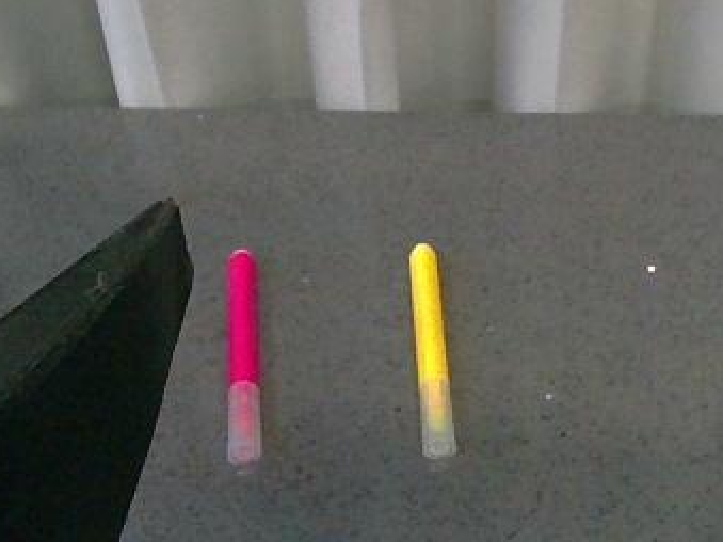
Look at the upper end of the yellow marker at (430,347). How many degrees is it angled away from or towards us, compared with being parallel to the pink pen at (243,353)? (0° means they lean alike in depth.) 0 deg
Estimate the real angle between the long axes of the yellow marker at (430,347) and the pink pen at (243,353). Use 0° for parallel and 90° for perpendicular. 6 deg
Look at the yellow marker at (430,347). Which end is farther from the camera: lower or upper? the upper end
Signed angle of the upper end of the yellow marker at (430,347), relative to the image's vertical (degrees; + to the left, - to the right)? 5
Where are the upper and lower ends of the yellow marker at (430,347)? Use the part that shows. (421,244) and (440,457)
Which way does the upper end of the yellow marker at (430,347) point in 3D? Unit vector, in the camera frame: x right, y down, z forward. [-0.02, -0.73, 0.68]
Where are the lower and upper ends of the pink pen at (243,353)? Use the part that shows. (244,464) and (242,250)
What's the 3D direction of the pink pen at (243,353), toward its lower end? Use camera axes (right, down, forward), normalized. [0.13, 0.72, -0.68]
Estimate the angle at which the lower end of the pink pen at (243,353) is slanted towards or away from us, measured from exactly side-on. towards us by 40 deg
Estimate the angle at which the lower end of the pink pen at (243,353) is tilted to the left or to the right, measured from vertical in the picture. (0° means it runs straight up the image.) to the right by 1 deg
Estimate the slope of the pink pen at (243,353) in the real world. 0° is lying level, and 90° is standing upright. 4 deg
